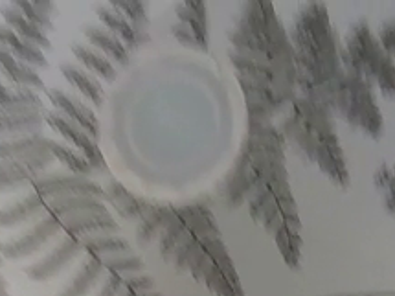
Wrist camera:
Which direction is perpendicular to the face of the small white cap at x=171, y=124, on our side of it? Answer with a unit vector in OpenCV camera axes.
x=0.01, y=0.08, z=-1.00
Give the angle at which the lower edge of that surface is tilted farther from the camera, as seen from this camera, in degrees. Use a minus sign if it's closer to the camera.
3
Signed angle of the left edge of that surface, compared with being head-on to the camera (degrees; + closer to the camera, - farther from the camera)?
-2
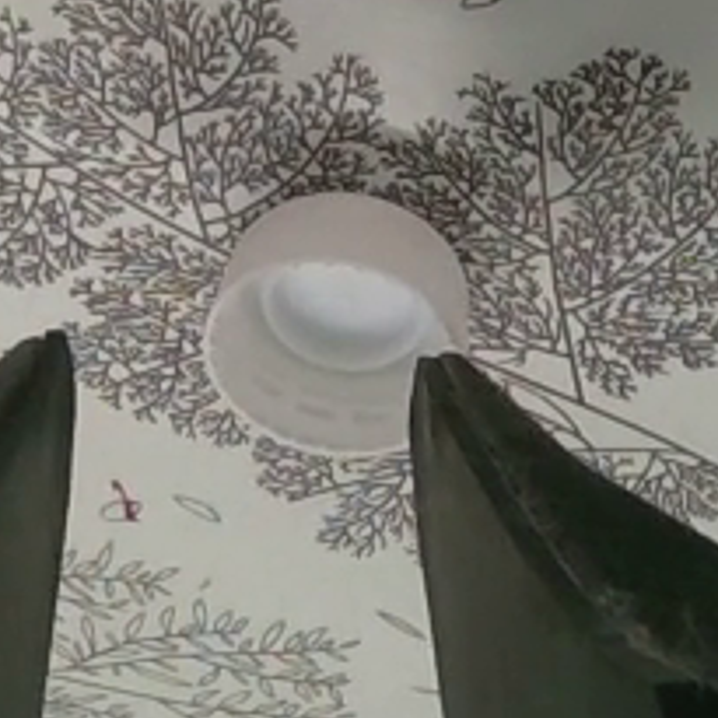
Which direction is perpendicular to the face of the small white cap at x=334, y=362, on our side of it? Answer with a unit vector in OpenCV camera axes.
x=0.01, y=0.24, z=-0.97
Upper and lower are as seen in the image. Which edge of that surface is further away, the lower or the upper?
the lower edge
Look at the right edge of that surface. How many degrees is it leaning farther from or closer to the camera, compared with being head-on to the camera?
0 deg
